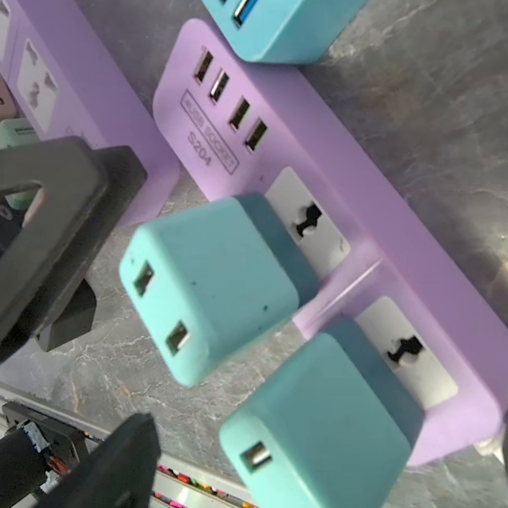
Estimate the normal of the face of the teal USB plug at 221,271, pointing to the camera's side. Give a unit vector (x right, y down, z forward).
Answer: [0.42, -0.44, -0.80]
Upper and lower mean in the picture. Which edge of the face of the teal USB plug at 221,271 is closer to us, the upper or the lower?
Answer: Lower
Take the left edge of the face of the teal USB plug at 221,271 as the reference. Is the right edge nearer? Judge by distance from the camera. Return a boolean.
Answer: False
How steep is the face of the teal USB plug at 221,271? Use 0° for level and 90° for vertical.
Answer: 84°
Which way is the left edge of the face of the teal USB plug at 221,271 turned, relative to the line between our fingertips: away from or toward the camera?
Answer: Toward
